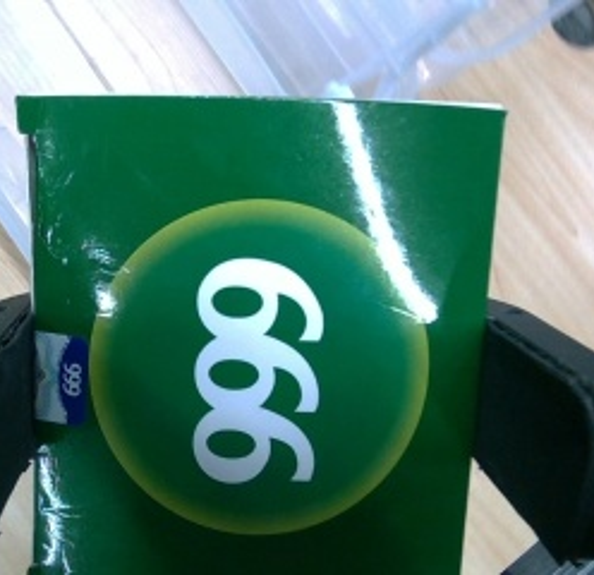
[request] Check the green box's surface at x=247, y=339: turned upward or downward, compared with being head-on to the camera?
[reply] down
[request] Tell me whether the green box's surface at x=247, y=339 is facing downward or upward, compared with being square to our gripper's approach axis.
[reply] up
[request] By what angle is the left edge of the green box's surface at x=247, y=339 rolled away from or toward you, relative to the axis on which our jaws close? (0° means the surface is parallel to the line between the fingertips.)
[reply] 3 degrees away
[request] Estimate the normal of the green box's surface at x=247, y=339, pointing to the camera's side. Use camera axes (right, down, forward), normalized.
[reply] x=0.14, y=0.13, z=-0.98
